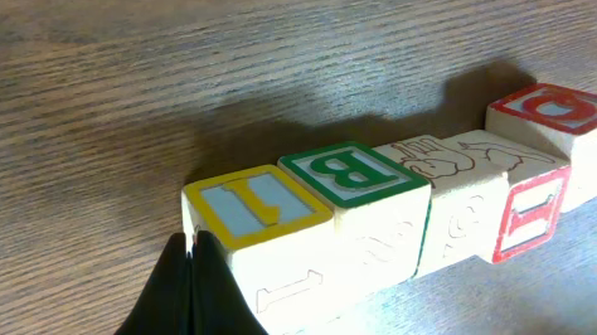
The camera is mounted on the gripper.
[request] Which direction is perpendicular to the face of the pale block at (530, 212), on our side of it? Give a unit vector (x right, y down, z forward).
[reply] x=0.55, y=0.40, z=-0.73
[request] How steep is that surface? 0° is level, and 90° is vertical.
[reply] 1°.
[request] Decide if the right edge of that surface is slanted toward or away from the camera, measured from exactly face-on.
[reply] Away.
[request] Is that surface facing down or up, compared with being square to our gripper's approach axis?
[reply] Up.
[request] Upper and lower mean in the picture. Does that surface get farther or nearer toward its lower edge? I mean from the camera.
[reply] Farther.
